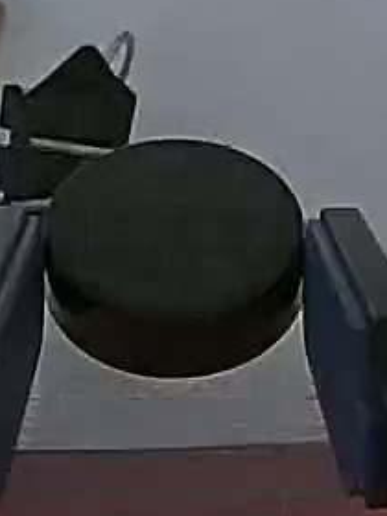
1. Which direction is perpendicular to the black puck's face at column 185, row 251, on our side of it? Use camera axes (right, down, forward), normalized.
(-0.02, -0.68, -0.73)
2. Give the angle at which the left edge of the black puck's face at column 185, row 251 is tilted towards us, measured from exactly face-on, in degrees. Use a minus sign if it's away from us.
-2
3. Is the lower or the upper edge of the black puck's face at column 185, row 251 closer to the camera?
Lower.
